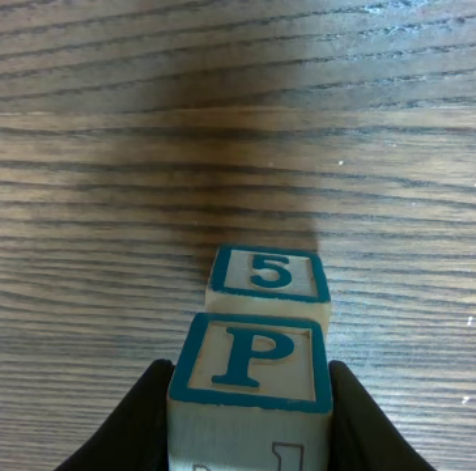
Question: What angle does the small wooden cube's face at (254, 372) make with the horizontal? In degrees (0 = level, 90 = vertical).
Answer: 88°

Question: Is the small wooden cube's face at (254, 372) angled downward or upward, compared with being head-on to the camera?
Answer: Up

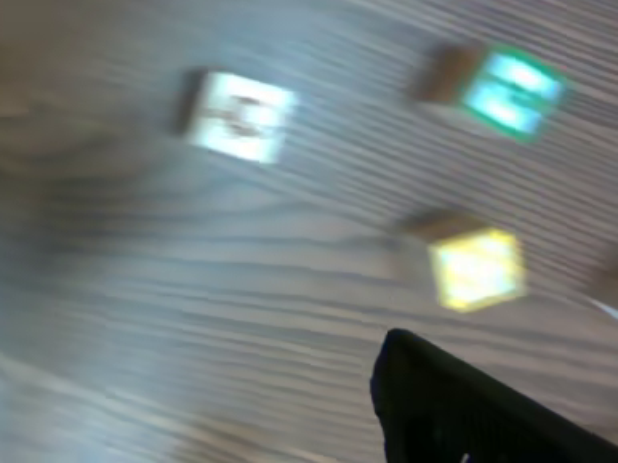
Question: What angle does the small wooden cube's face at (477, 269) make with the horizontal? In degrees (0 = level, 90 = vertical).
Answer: 5°

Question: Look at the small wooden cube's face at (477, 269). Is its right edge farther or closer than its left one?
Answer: Farther

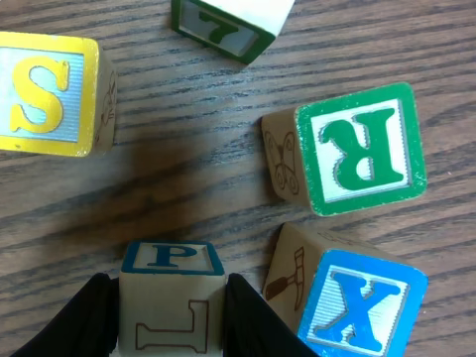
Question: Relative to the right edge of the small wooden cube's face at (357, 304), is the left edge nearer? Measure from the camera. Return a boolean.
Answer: True

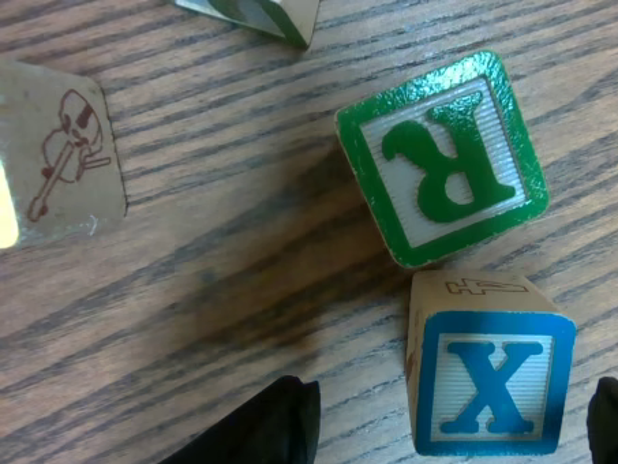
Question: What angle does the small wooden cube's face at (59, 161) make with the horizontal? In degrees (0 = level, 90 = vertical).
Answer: 90°

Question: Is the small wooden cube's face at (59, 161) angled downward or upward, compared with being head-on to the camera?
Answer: Up

